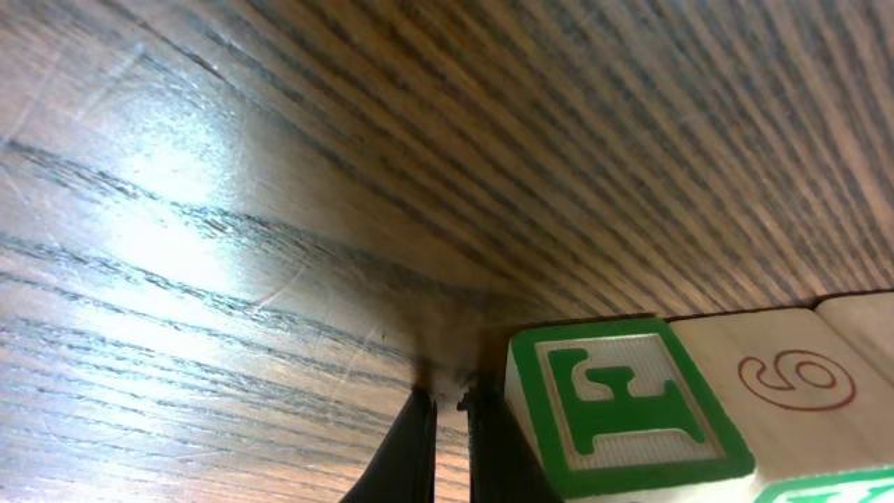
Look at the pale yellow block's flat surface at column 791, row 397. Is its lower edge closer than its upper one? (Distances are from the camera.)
yep
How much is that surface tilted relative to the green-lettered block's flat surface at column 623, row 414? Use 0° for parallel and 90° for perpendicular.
4°
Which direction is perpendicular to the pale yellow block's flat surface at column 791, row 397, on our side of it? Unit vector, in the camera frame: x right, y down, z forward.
x=-0.03, y=-0.75, z=-0.66
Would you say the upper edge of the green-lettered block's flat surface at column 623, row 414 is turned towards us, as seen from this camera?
nope
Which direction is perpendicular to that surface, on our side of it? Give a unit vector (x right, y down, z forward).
x=-0.07, y=-0.71, z=-0.70
